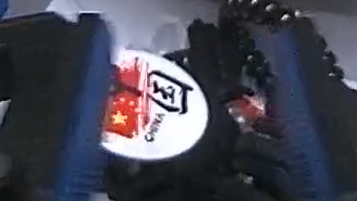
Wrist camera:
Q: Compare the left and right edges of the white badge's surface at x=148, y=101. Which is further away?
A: the right edge
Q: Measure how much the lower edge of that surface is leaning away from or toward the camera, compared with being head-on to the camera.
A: 37 degrees toward the camera
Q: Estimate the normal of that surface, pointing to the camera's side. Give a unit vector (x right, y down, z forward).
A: [0.24, -0.59, -0.77]
